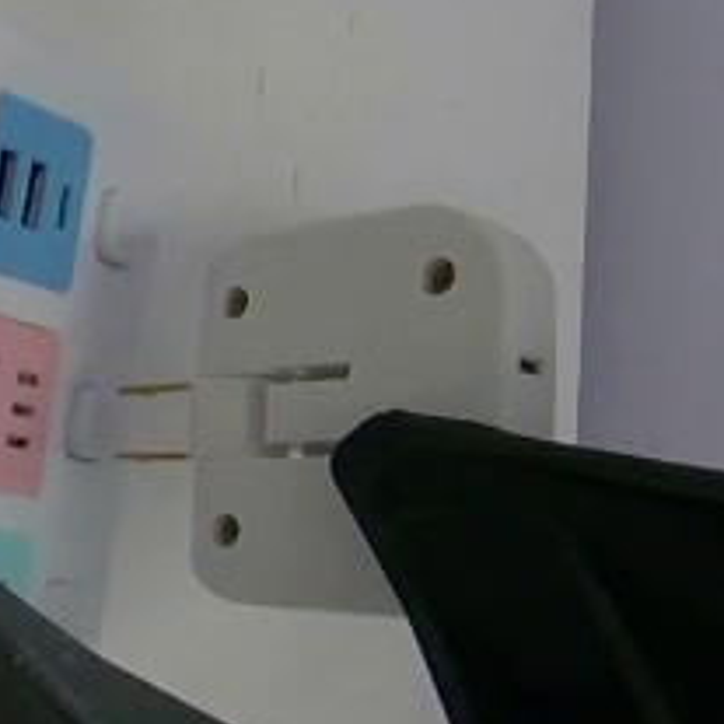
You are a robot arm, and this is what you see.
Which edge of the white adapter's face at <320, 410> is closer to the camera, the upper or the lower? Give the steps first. Normal (right, down, forward): [-0.52, -0.18, -0.83]
Result: Lower
